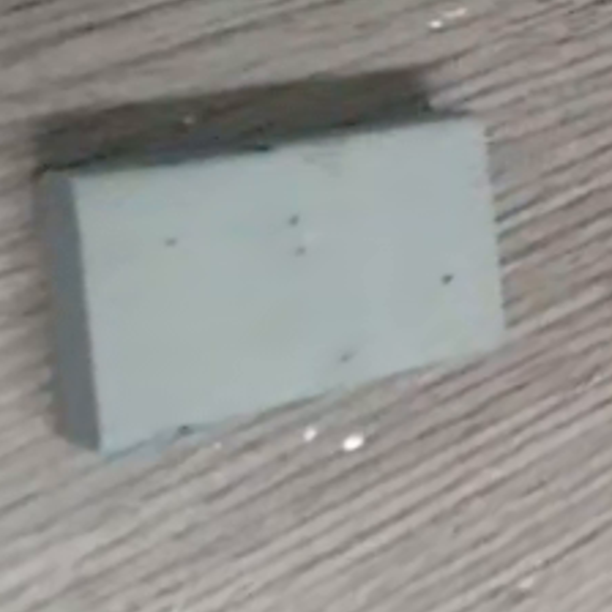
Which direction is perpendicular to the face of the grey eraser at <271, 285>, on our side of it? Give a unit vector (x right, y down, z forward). (0.49, 0.07, -0.87)
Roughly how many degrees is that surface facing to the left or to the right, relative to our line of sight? to the right by 29°
